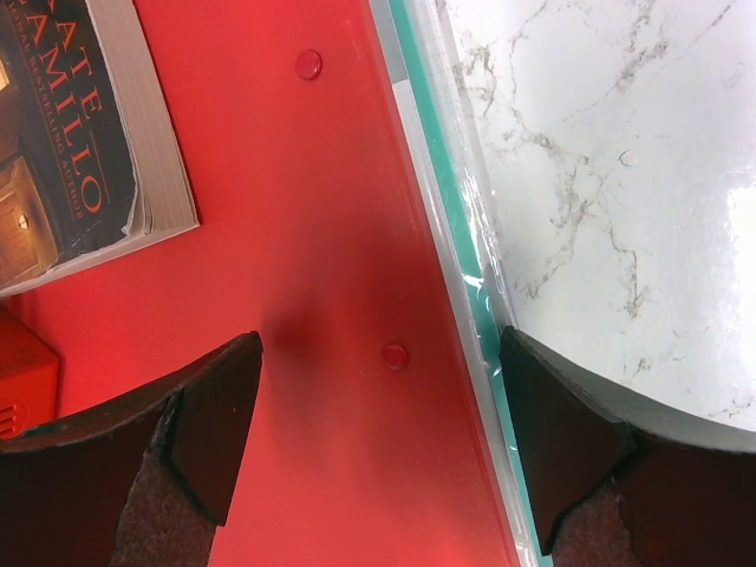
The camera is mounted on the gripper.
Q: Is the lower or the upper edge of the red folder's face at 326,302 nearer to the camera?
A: Upper
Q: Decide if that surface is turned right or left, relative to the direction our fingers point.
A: Left
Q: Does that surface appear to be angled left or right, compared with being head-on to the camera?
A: Left
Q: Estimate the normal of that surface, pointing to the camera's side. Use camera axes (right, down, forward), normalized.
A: (-0.33, 0.18, -0.93)
